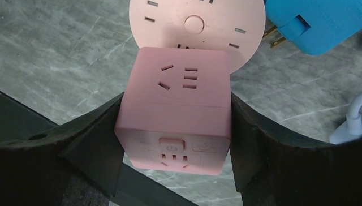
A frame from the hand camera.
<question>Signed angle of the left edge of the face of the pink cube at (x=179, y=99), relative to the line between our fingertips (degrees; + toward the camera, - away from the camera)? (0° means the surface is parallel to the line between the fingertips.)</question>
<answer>-2</answer>
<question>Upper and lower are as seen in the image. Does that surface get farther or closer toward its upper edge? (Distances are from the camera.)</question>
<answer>Farther.</answer>
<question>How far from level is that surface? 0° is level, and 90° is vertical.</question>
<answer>73 degrees.</answer>
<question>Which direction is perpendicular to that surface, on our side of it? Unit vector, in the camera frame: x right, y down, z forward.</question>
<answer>x=-0.05, y=-0.53, z=-0.85</answer>
